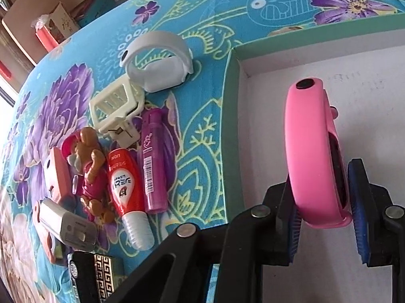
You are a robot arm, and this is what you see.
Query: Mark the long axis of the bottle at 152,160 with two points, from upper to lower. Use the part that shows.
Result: 153,107 and 158,213
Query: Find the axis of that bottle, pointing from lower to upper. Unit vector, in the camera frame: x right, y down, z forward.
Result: x=-0.11, y=-0.88, z=0.45
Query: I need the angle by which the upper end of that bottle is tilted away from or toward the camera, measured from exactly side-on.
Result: 27 degrees away from the camera.
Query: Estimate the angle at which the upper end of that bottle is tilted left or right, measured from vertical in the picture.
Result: 3 degrees left.
